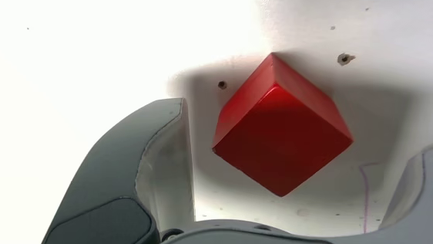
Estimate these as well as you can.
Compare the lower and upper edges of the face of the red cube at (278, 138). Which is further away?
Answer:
Lower.
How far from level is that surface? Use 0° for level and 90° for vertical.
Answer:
5°.
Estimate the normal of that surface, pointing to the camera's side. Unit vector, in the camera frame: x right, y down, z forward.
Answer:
x=-0.08, y=0.42, z=-0.91
